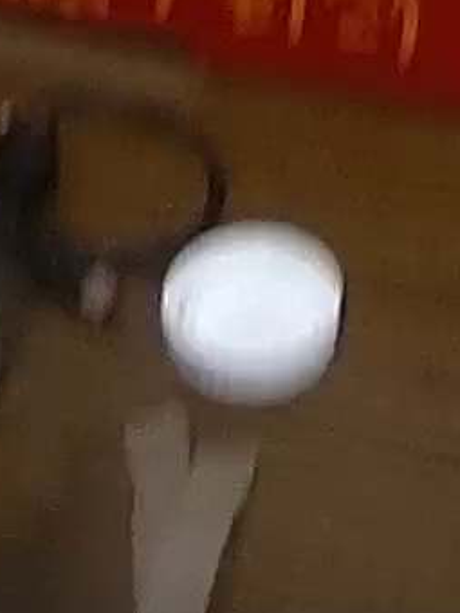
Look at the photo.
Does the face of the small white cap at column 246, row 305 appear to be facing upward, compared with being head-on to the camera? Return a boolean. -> True
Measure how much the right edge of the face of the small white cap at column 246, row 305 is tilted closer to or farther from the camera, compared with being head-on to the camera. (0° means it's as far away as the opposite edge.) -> 6 degrees closer
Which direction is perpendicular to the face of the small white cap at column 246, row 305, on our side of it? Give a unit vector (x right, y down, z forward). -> (-0.09, -0.64, -0.76)
